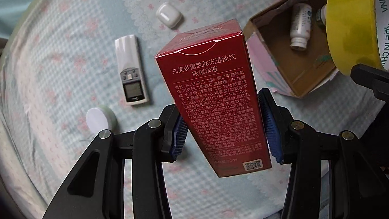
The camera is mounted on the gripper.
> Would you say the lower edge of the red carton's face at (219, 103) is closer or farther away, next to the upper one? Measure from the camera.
farther away
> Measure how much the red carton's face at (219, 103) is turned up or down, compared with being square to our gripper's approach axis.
down by 3°
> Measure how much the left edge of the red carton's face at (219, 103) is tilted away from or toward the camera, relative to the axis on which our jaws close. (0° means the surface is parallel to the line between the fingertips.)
0°
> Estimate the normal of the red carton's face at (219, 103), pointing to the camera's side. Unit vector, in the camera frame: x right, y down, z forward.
x=-0.15, y=0.62, z=-0.77
